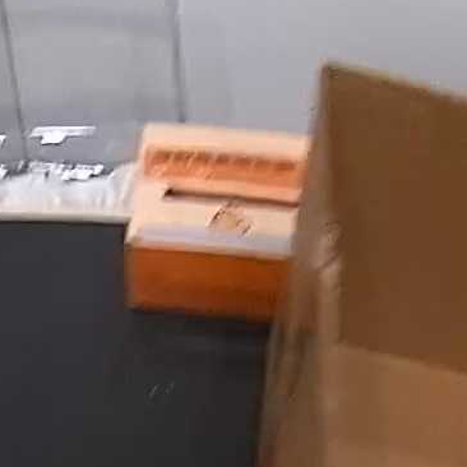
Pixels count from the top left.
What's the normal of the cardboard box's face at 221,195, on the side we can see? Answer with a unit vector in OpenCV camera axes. [0.08, -0.72, -0.69]
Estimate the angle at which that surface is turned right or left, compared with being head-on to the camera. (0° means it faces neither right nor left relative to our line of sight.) Right by 6°
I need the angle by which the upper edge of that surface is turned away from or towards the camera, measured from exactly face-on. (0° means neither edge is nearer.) Away from the camera by 49°
